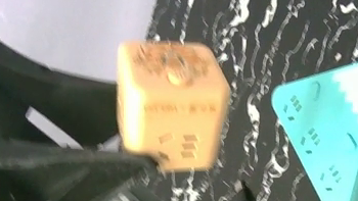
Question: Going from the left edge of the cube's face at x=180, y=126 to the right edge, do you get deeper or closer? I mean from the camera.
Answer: deeper

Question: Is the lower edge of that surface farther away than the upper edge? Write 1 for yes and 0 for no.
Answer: 1

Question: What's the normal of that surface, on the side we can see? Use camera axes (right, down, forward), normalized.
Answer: [0.18, 0.54, -0.82]

